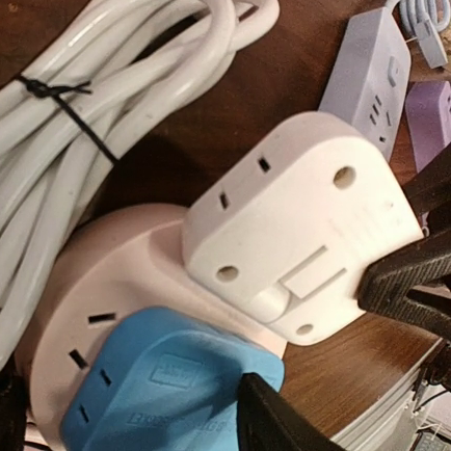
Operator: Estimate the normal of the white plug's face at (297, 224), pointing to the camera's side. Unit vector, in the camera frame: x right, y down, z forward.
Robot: x=0.21, y=0.54, z=-0.82
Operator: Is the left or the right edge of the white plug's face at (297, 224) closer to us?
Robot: left
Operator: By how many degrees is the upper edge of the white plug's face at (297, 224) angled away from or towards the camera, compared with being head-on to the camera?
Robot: towards by 35°
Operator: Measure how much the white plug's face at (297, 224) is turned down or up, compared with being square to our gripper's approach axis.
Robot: down by 6°
